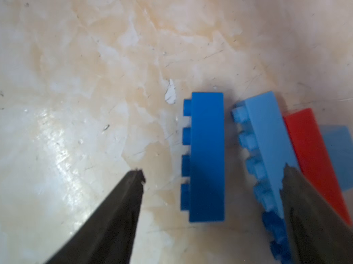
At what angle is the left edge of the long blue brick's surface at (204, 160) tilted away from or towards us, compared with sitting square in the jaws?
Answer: 8 degrees towards
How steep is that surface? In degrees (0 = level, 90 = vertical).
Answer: 2 degrees
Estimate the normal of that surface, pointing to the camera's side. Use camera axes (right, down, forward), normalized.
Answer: (0.00, -0.01, -1.00)
